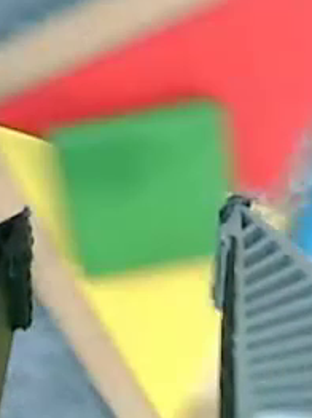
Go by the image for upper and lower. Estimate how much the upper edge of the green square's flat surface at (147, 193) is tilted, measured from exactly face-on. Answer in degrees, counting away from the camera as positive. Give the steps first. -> Normal (right, down, forward): (0.04, 0.45, -0.89)
Result: -26
